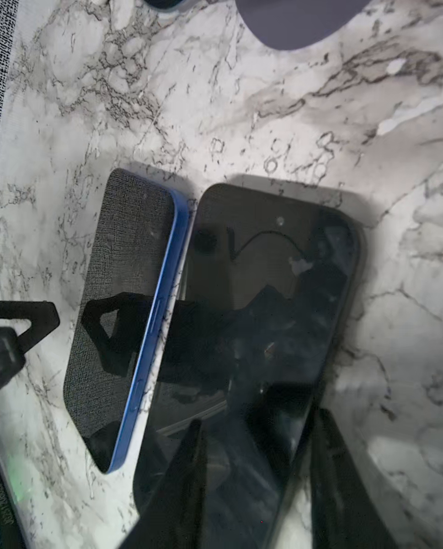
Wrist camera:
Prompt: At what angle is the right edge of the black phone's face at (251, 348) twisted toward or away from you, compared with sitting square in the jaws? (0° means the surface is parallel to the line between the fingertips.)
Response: 39 deg toward me

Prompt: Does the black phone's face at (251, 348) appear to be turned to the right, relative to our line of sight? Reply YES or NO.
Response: NO

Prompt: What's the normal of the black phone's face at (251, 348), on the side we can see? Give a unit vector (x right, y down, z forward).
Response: x=-0.66, y=-0.04, z=-0.75

